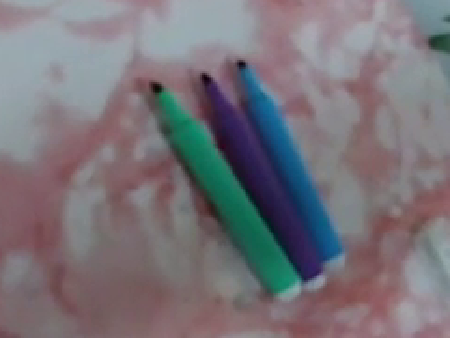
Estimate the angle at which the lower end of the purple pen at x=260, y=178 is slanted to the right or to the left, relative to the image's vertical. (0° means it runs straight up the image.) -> to the right by 30 deg
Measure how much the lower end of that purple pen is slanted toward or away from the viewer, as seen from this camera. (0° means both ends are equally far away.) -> toward the viewer by 2 deg
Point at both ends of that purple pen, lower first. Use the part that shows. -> x=320, y=282 and x=199, y=75
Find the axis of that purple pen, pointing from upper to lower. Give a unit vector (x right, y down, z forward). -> x=0.50, y=0.86, z=-0.06
